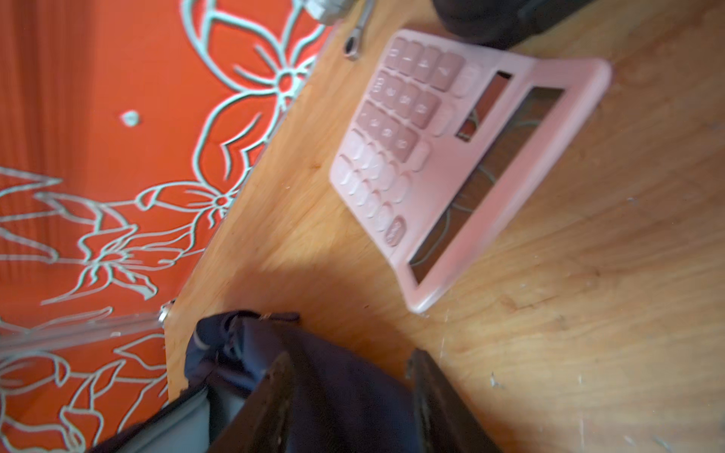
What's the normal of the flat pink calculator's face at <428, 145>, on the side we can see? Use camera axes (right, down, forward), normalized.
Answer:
x=-0.75, y=-0.12, z=-0.66
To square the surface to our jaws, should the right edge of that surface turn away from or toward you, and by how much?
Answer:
Turn it away from me by 51°.
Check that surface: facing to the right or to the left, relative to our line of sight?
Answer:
Left.
